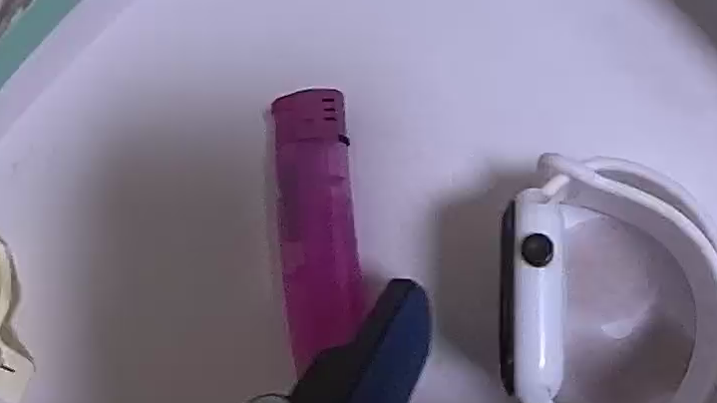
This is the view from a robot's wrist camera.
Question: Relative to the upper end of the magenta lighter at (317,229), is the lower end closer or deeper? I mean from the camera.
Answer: Closer.

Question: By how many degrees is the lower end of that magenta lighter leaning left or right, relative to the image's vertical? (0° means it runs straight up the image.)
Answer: 5 degrees right.

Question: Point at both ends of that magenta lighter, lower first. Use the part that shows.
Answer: (333,370) and (310,88)

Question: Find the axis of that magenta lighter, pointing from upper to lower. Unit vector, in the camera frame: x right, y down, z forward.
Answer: x=0.08, y=0.97, z=-0.22

